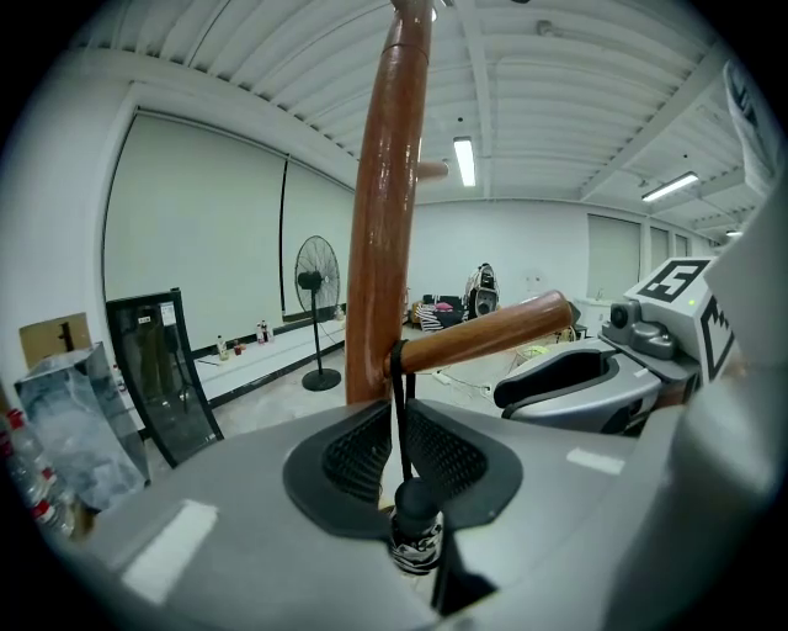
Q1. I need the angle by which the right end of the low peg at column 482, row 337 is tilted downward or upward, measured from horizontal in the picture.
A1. 17° upward

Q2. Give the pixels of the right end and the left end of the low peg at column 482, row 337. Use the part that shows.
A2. column 572, row 306 and column 399, row 360

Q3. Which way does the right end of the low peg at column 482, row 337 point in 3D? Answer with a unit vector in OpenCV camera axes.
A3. x=0.81, y=-0.33, z=-0.49

